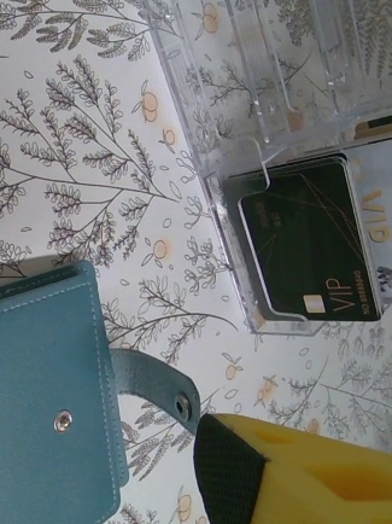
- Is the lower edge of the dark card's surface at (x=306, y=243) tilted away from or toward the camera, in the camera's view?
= Away
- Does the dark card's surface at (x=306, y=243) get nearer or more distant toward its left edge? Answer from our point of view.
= More distant
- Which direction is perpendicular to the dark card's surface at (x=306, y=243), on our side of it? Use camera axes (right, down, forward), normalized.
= [-0.38, 0.48, -0.79]
